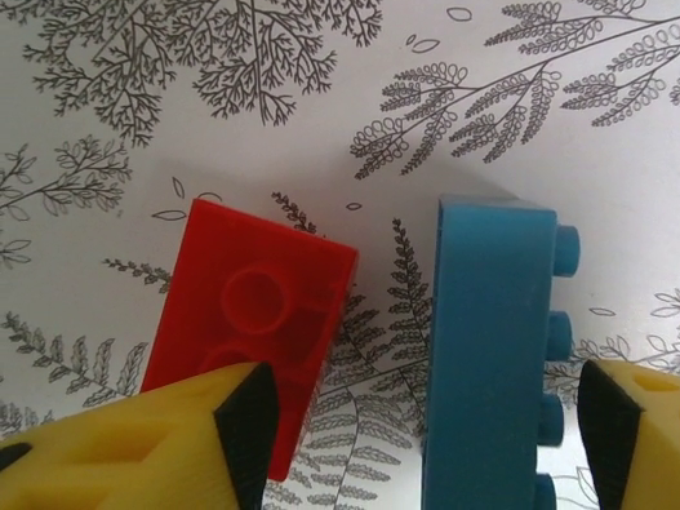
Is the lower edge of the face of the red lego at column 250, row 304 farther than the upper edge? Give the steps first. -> Normal (right, down, forward): x=-0.13, y=0.21, z=-0.97
Result: Yes
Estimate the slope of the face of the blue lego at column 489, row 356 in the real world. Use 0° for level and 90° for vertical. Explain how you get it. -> Normal (right, down, forward): x=-0.18, y=0.14, z=-0.97
Up: x=-0.17, y=0.17, z=-0.97
Result: 2 degrees
